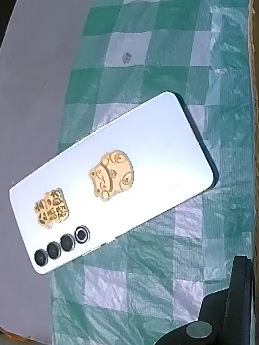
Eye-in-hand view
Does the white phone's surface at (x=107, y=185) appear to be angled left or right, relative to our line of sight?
Left.
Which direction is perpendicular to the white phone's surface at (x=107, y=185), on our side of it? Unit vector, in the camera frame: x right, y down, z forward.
(-0.36, -0.13, -0.92)
